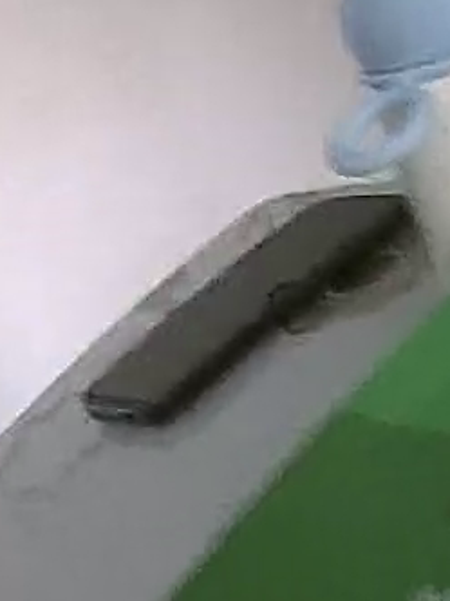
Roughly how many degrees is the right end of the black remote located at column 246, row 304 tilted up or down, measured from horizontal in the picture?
Up by 38°.

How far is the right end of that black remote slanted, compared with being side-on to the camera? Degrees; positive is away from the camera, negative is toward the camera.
24

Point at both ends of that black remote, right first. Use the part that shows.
column 403, row 192 and column 98, row 427

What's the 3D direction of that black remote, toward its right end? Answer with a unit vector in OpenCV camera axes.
(0.73, -0.56, 0.39)

